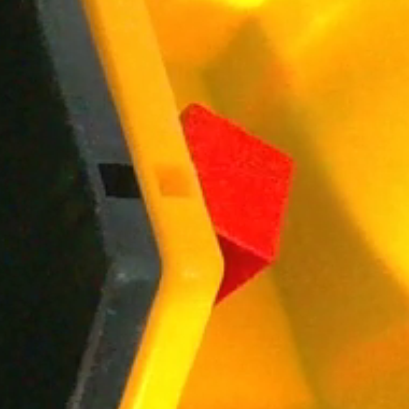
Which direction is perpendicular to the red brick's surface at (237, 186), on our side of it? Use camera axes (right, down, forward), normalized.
(0.56, -0.58, -0.60)
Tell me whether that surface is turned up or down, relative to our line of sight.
Up
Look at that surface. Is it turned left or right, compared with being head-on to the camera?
Right
